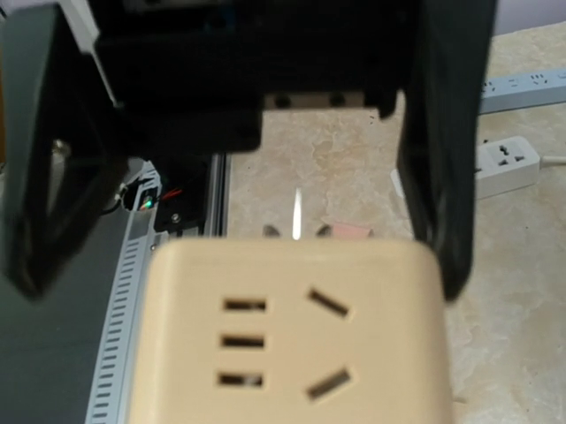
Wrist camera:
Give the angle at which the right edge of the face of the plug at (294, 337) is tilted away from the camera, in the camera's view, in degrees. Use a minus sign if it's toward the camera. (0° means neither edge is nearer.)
-3
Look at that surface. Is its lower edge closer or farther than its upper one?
closer
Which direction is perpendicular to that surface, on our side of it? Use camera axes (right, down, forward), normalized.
[-0.07, -0.50, -0.86]
